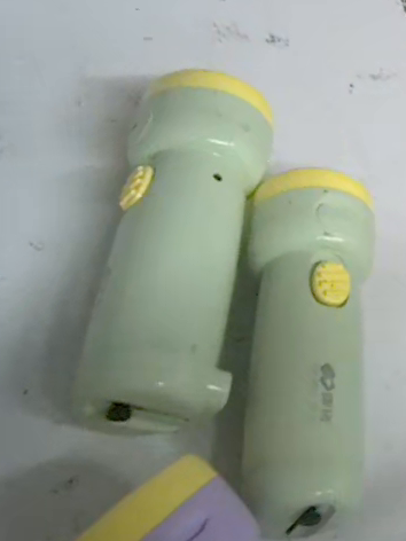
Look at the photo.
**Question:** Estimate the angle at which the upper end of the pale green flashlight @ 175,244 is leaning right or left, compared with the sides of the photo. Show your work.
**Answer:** Ends: upper 211,71; lower 136,429
Result: 12 deg right

